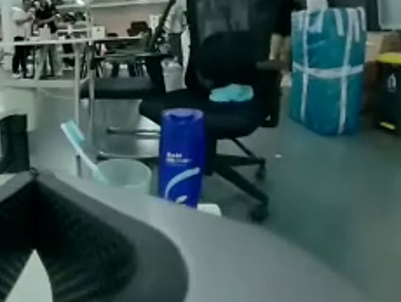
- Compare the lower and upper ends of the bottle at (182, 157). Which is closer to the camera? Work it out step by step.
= Ends: lower (179, 206); upper (182, 109)
Axis, upper to lower (right, down, forward): [-0.03, 0.94, 0.35]
Result: the upper end
